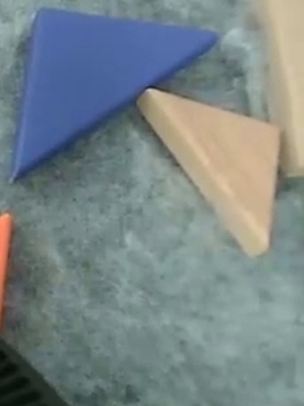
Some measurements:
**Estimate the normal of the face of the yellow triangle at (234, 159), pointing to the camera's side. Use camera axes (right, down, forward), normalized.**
[0.33, -0.32, -0.89]

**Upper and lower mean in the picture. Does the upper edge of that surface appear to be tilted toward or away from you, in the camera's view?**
away

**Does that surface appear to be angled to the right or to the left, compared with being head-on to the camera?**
right

